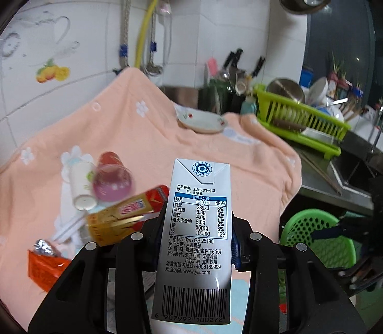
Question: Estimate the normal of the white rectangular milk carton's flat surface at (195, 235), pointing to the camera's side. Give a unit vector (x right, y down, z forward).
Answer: (0.03, -0.57, -0.82)

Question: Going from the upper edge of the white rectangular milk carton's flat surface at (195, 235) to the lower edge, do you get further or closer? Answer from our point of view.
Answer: Closer.

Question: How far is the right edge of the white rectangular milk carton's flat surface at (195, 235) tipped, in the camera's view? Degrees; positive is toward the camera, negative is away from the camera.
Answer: -3

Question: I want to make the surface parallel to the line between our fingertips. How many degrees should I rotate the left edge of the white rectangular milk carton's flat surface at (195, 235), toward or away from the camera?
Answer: Turn it away from the camera by 2 deg.

